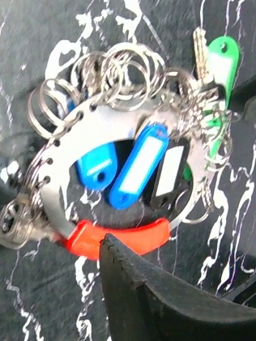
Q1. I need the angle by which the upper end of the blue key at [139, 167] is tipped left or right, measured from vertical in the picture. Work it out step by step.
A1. Ends: upper [162, 124]; lower [116, 209]
Result: Right by 29°

